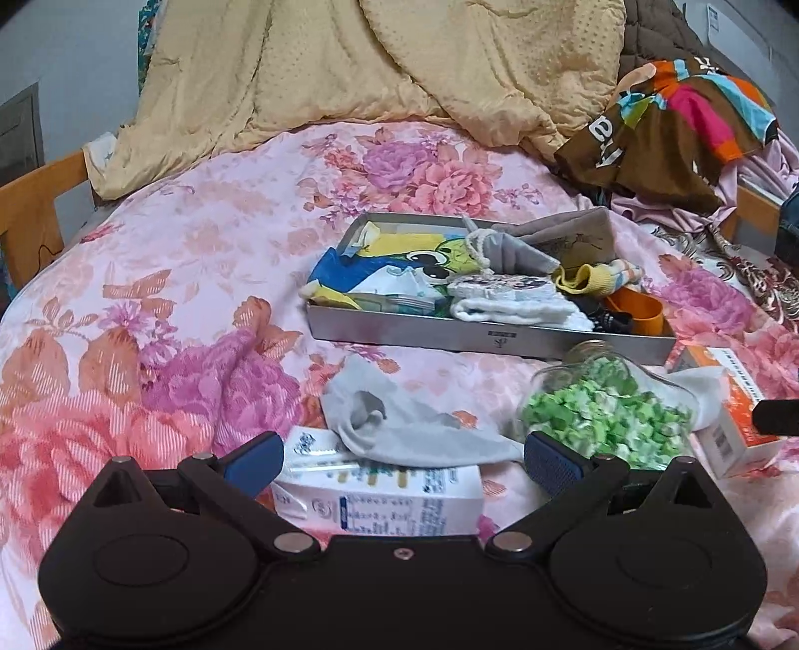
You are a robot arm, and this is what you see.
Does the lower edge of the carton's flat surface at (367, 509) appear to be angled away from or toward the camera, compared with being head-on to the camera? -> away
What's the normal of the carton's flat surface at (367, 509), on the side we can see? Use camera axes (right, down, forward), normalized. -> (-0.05, 0.24, -0.97)
